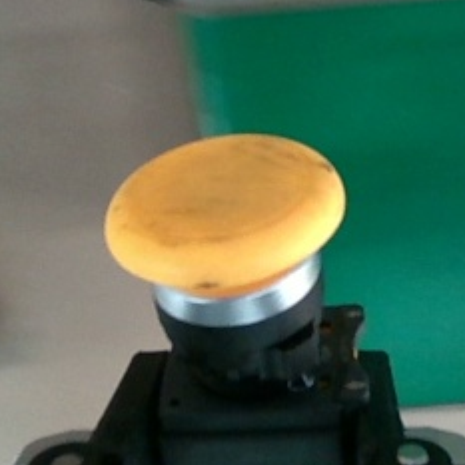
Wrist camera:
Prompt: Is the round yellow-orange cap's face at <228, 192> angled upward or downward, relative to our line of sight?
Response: Up

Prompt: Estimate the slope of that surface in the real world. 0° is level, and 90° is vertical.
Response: 86 degrees

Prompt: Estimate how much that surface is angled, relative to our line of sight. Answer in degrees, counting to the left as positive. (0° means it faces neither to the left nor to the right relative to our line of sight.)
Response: 8

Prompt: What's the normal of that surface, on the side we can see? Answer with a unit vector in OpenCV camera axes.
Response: (-0.09, -0.74, -0.66)

